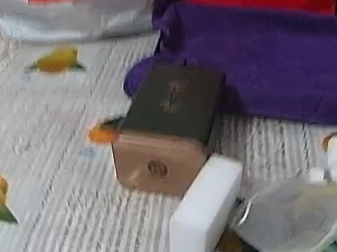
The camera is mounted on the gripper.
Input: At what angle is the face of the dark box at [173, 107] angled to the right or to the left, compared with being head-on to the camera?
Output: 4 degrees to the left.
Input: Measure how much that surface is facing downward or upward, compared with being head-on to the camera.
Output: 52 degrees upward.
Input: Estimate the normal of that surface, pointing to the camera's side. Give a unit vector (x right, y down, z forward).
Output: (-0.05, -0.76, -0.65)
